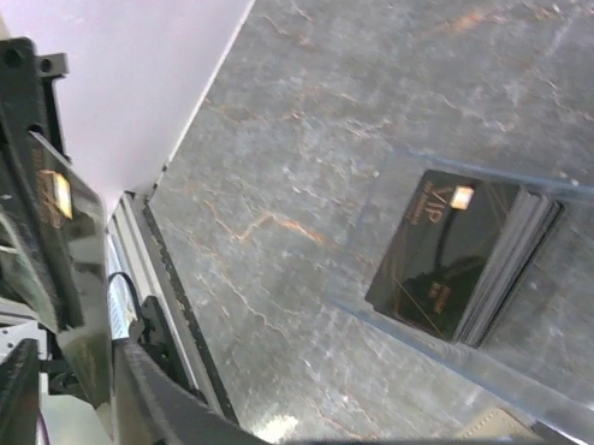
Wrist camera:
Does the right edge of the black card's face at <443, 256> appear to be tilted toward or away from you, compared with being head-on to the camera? toward
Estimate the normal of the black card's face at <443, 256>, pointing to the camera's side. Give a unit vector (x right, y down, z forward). (-0.73, -0.23, -0.65)
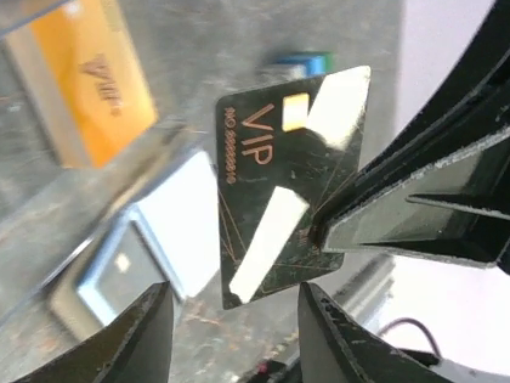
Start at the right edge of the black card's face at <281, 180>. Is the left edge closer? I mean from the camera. yes
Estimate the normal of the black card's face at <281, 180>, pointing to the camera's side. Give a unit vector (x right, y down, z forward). (0.52, 0.38, -0.77)
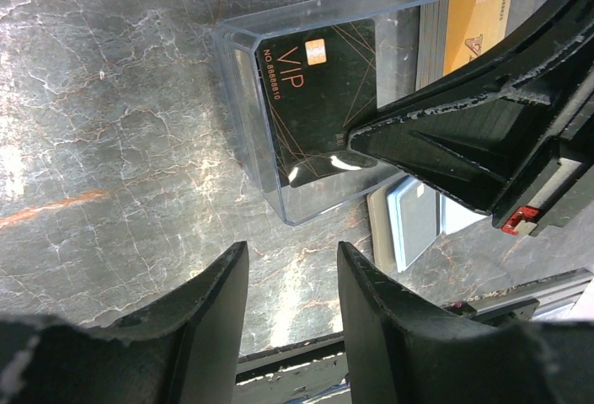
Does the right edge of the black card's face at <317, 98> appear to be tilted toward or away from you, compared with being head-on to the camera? away
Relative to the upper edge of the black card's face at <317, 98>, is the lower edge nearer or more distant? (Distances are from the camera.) more distant
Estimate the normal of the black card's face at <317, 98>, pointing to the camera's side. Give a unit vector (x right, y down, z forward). (0.32, 0.56, -0.76)
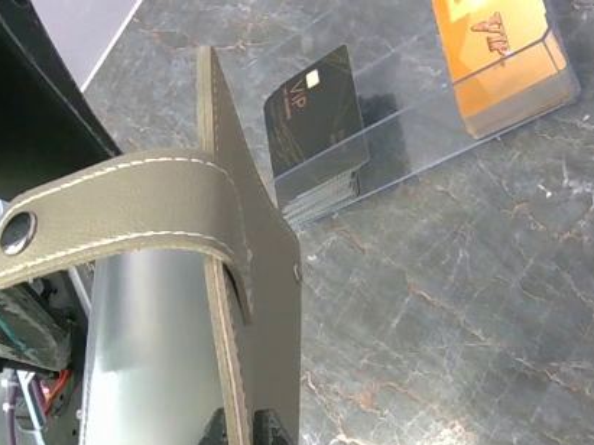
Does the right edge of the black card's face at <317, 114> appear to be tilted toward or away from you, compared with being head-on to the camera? toward
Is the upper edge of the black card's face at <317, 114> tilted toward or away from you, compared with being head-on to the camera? away
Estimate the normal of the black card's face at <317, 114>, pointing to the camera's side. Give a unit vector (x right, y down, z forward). (-0.59, -0.33, -0.73)
